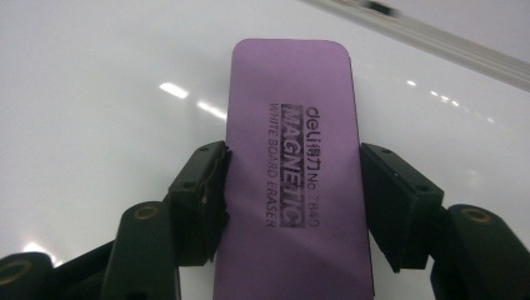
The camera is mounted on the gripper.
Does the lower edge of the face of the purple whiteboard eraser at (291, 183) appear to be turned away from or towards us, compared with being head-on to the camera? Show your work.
Normal (right, down, forward): [-0.02, -0.31, -0.95]
Result: Towards us.
